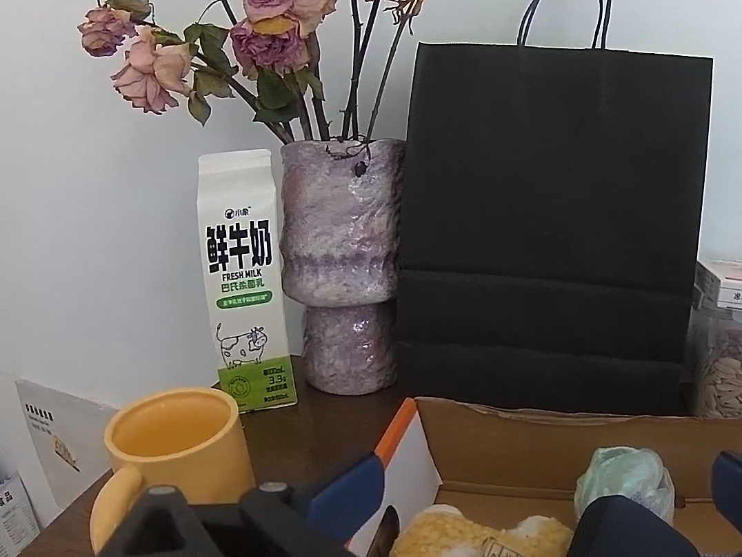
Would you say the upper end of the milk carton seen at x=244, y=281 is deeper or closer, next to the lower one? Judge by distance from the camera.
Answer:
Closer
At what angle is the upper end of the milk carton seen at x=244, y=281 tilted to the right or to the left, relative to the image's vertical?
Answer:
7 deg left
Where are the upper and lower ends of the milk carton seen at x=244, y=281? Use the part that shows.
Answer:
x=236, y=151 and x=265, y=409
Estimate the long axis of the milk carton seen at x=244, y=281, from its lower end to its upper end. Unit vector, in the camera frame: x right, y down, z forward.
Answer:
x=-0.07, y=-0.98, z=-0.19
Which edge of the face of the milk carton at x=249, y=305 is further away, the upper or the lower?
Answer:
Lower
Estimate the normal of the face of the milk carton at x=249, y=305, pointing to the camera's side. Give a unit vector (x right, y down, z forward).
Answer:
x=0.29, y=0.19, z=-0.94
